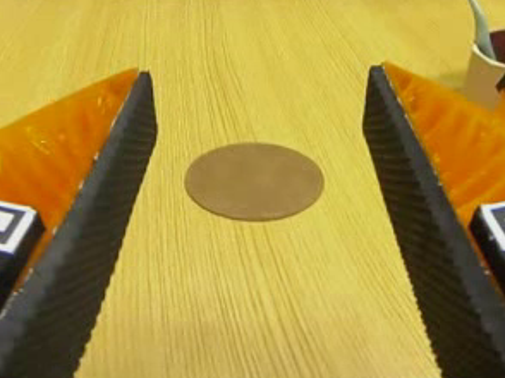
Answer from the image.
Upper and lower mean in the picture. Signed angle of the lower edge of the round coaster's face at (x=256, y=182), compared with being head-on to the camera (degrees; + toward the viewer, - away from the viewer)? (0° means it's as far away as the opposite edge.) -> 44
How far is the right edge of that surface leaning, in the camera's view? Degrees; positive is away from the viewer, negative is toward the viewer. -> 3
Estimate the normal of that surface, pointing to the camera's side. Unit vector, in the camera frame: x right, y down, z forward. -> (0.03, -0.69, -0.72)
